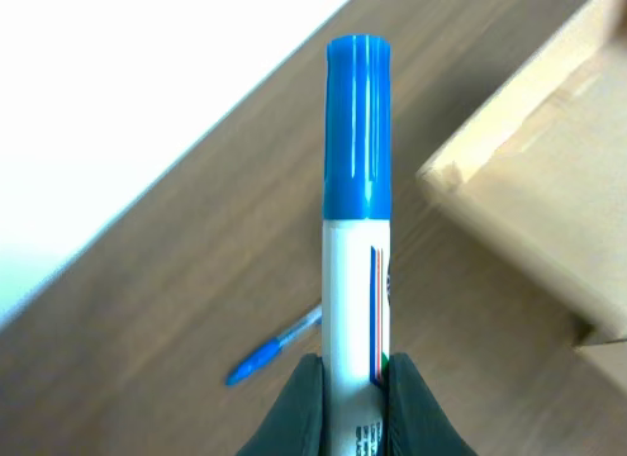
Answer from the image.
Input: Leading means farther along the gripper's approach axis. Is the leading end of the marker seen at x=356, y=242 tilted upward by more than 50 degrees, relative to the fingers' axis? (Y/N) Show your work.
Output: Ends: upper x=357, y=36; lower x=355, y=455
Axis, lower to upper (right, down, forward): x=0.01, y=-1.00, z=0.02
Fingers: x=0.11, y=-0.44, z=0.89
Result: Y
